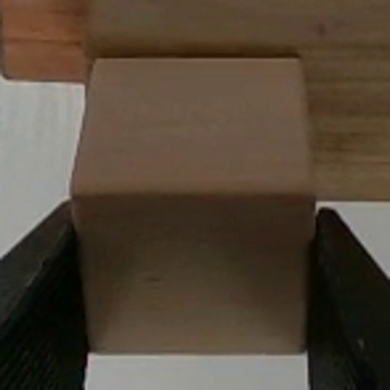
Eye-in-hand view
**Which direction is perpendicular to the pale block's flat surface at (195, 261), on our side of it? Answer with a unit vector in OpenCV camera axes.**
[-0.01, 0.62, -0.78]

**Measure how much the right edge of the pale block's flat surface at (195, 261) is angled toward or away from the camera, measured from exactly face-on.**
1 deg toward

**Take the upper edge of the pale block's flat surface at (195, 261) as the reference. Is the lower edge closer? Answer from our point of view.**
no

